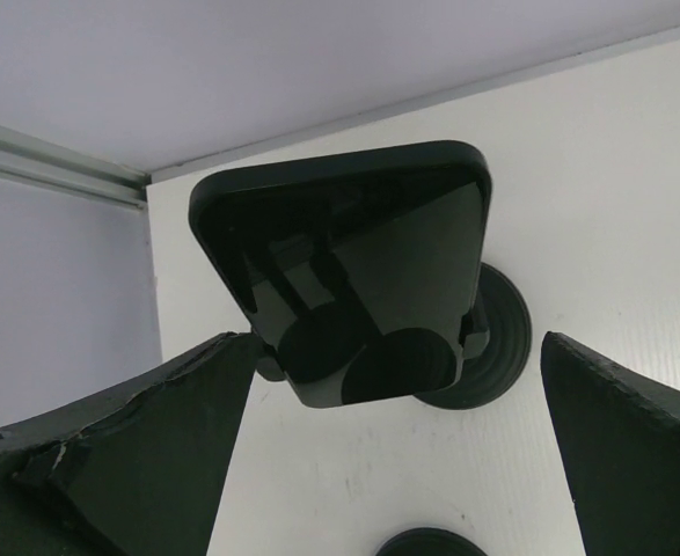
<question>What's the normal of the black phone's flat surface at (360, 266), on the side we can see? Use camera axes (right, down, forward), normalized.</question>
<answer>[0.06, 0.83, -0.55]</answer>
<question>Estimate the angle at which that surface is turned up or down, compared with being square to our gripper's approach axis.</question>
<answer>Down by 7 deg</answer>
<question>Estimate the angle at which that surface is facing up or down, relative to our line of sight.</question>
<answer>Down by 55 deg</answer>
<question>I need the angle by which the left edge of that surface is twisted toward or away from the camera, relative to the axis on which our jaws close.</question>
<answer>Toward by 7 deg</answer>
